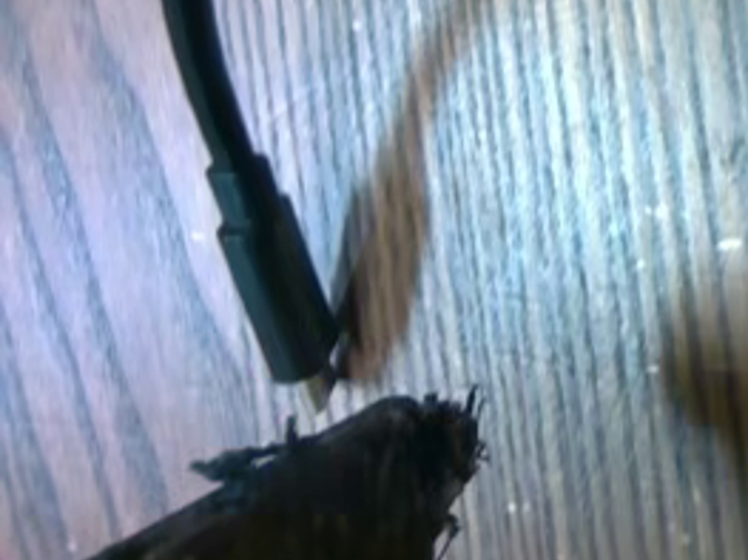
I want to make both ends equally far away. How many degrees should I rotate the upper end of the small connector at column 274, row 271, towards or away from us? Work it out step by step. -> Ends: upper column 234, row 161; lower column 314, row 381
Axis, lower to upper (right, down, forward): x=-0.32, y=-0.94, z=-0.13
Result: Turn it 6° away from us
